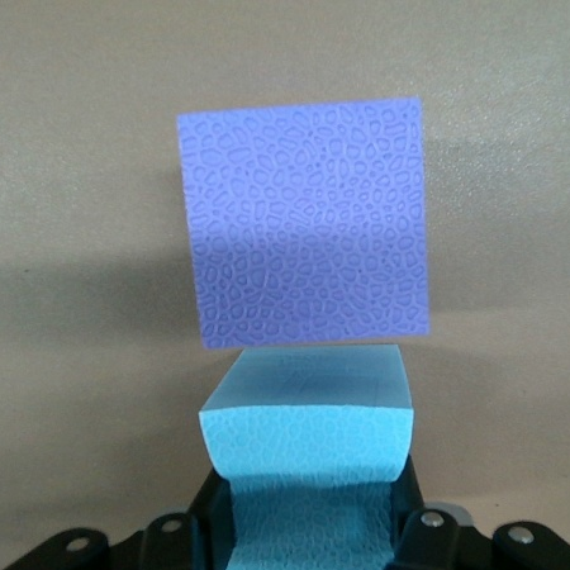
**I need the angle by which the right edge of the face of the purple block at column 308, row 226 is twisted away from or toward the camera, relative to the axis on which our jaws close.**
away by 1°

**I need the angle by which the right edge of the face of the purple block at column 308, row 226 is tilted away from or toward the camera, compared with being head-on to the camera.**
toward by 3°

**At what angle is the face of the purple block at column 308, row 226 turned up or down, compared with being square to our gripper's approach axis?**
down by 6°

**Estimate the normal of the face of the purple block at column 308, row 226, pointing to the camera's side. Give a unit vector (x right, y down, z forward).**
x=-0.10, y=0.18, z=-0.98

